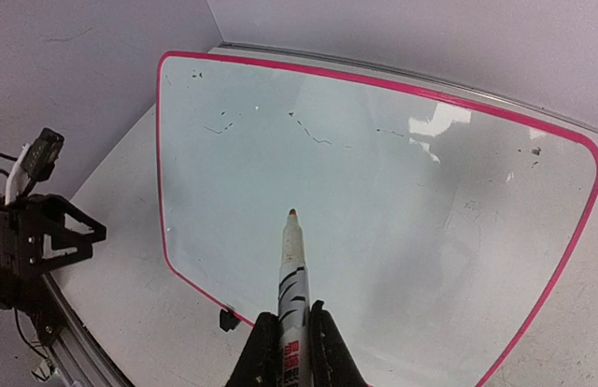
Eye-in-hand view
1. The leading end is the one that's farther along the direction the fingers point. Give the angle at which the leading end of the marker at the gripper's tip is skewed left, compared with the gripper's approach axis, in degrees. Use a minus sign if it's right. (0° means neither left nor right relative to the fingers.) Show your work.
Ends: upper (293, 209); lower (294, 386)
Axis, lower to upper (right, down, forward): x=-0.02, y=-0.54, z=0.84
Fingers: x=-0.02, y=-0.52, z=0.85
Result: 0
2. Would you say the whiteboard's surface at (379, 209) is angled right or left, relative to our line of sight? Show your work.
Normal (right, down, forward): x=-0.52, y=0.32, z=-0.79
Result: Left.
